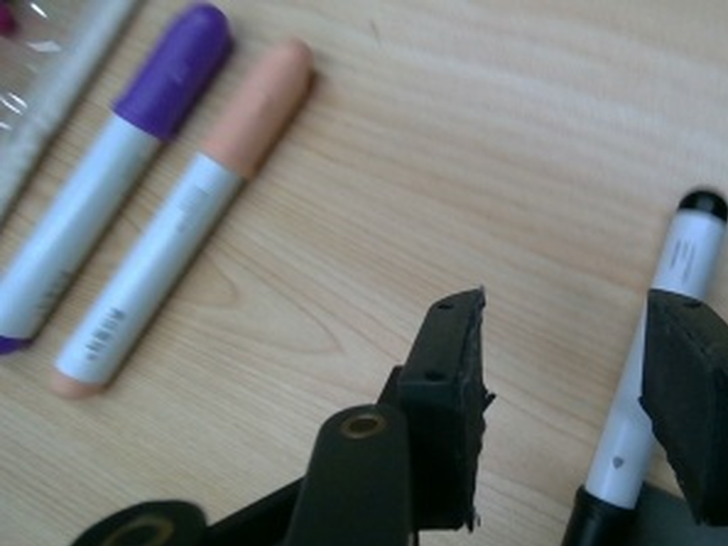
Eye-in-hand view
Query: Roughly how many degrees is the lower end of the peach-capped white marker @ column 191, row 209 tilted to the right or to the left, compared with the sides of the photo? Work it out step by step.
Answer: Ends: lower column 65, row 396; upper column 304, row 44
Result: left by 34°
